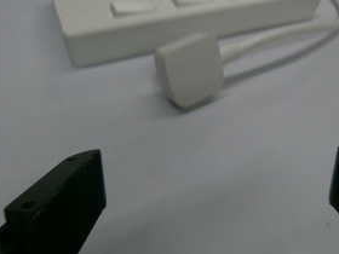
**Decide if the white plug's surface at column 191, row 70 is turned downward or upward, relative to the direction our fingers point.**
Downward

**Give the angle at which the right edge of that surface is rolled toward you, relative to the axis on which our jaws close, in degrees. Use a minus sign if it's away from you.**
-29

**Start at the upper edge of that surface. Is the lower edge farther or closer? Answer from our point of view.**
Farther

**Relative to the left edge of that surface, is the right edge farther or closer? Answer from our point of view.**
Farther

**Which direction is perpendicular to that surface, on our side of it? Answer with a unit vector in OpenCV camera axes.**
x=0.43, y=0.37, z=-0.82

